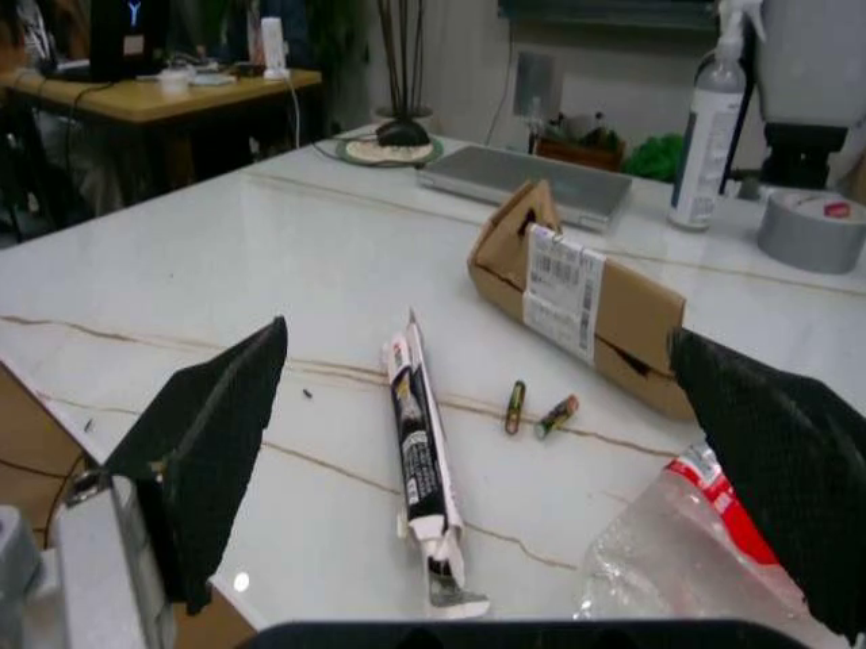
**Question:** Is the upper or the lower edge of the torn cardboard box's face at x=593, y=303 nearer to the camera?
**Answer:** Upper.

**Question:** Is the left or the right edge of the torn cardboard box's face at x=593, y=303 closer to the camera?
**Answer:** Right.

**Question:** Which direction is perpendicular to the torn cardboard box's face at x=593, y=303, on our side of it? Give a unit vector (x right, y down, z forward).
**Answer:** [-0.79, 0.25, -0.55]

